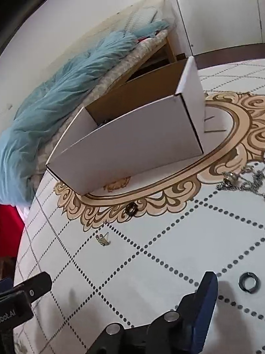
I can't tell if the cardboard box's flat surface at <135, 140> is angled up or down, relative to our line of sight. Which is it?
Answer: down
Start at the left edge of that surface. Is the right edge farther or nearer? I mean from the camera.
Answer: nearer
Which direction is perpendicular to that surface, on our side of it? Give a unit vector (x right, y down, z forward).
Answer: (-0.16, 0.76, -0.63)
